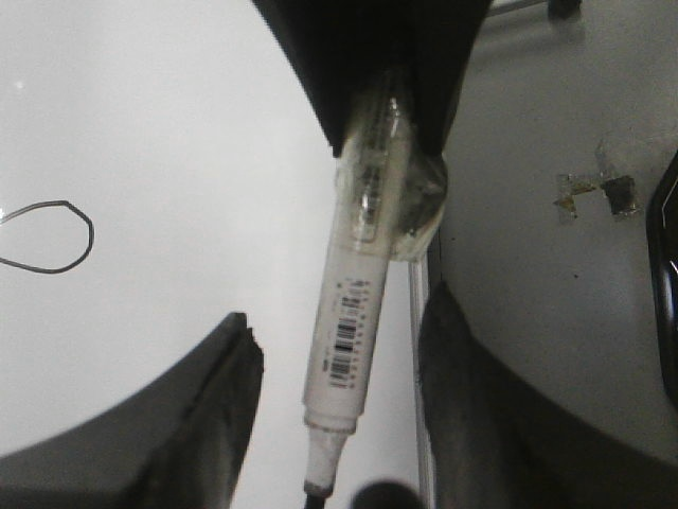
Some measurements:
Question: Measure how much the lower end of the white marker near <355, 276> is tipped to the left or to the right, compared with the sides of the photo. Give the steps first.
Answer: Ends: lower <322, 498>; upper <386, 71>
Result: 9 deg left

